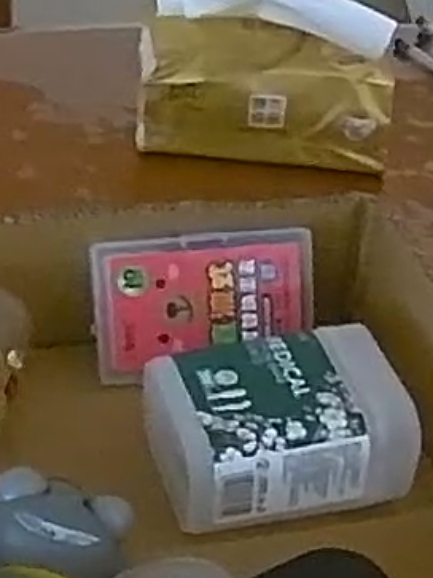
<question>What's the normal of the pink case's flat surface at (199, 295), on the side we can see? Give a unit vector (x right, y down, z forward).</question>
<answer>[0.30, 0.14, -0.94]</answer>
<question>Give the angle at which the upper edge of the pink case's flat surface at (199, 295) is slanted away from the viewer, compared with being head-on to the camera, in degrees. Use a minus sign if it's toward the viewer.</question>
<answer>-9</answer>
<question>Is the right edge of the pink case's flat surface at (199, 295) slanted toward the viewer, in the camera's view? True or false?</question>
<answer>False</answer>
